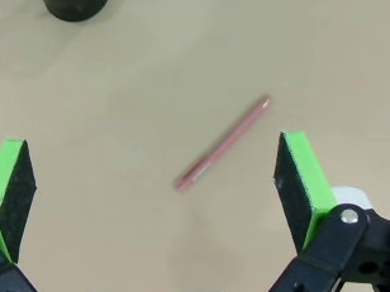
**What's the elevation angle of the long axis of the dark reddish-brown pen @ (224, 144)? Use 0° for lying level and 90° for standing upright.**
0°

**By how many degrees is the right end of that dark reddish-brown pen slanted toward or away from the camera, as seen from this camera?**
away from the camera by 8°

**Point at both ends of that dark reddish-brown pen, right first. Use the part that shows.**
(270, 97) and (177, 189)

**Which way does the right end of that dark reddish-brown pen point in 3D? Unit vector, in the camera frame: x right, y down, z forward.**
x=0.72, y=-0.69, z=0.08

